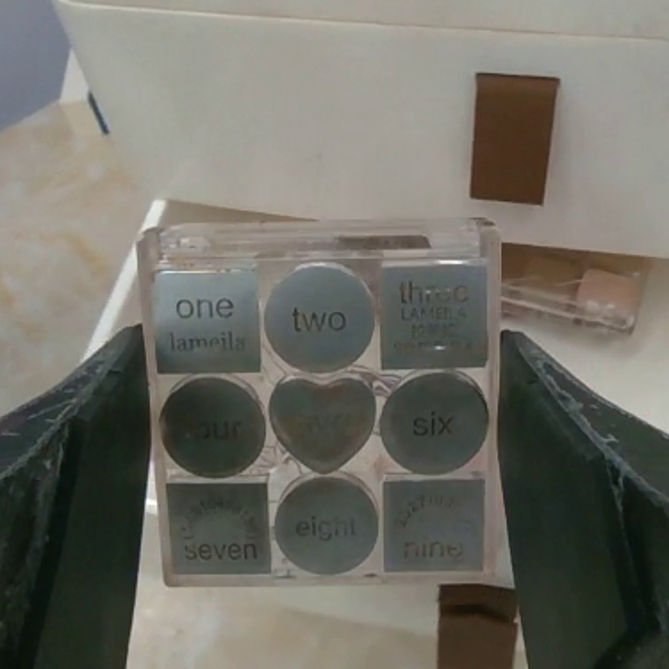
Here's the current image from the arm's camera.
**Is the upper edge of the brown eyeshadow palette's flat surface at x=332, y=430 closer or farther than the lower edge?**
Closer

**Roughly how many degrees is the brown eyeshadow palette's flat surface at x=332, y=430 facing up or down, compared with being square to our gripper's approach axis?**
43 deg up

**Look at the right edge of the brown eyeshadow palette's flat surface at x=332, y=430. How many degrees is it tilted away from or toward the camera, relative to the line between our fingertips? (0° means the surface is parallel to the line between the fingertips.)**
2 deg away from the camera

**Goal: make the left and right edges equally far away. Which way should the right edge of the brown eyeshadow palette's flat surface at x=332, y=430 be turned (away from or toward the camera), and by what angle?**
Turn it 1 deg toward the camera

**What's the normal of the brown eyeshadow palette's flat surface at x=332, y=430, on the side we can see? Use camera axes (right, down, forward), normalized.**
(0.03, 0.24, -0.97)

